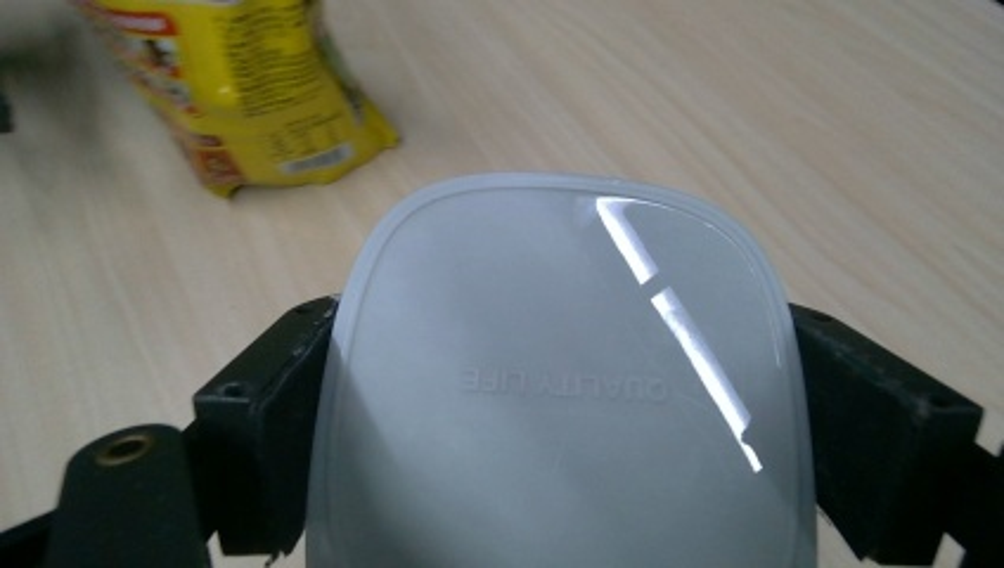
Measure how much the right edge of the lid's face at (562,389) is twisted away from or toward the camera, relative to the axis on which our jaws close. 1° toward the camera.
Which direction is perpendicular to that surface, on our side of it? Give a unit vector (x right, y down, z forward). [0.00, -0.25, -0.97]
